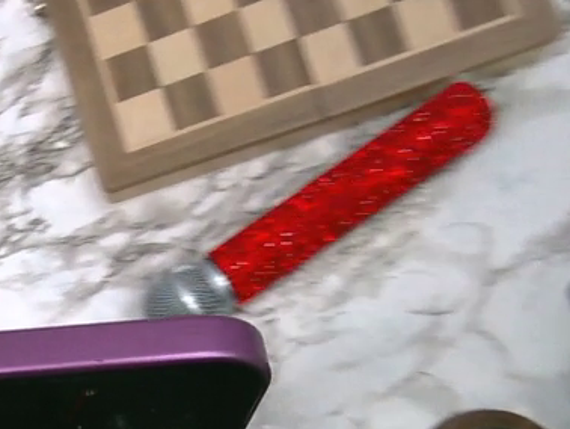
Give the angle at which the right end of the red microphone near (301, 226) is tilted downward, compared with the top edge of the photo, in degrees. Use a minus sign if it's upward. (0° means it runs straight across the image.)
-34
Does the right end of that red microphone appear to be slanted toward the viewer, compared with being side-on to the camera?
nope
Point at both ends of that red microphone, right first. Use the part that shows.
(488, 100) and (153, 324)
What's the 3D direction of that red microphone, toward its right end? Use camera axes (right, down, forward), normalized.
x=0.78, y=-0.51, z=0.36
